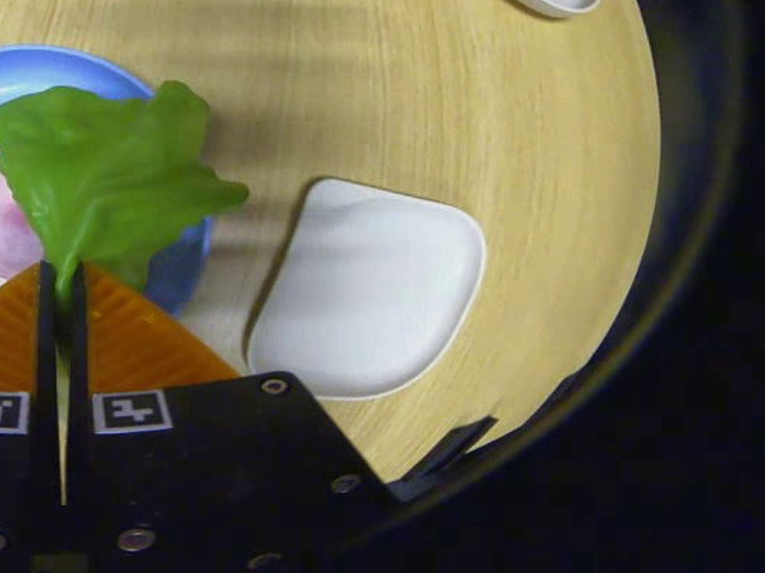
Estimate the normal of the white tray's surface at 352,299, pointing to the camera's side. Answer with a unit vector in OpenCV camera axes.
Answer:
x=0.42, y=0.15, z=-0.90
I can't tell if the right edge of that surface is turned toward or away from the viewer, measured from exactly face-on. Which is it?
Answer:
Away from the viewer
